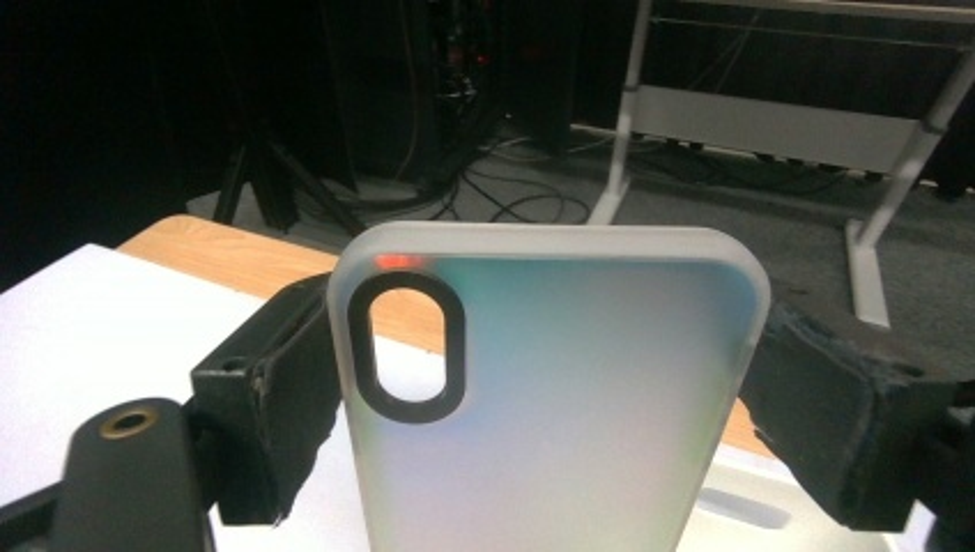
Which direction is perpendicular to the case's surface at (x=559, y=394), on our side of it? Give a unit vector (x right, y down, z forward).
[0.01, 0.44, -0.90]

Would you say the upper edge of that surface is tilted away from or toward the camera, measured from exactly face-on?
Toward the camera

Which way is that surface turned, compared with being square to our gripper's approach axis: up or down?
Down

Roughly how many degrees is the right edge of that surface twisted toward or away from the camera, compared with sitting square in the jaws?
1° away from the camera

